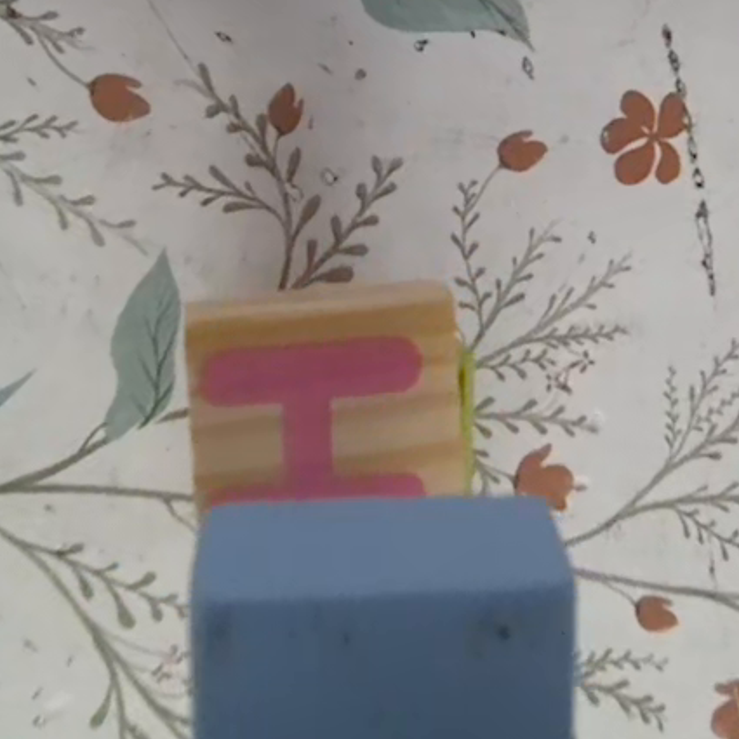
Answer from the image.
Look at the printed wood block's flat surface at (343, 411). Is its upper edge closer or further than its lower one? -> Closer.
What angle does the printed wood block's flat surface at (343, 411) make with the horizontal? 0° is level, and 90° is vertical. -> 3°.
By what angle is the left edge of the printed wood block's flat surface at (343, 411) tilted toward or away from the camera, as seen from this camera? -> 6° toward.
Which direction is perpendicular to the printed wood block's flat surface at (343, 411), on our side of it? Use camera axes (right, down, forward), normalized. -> [0.13, 0.13, -0.98]
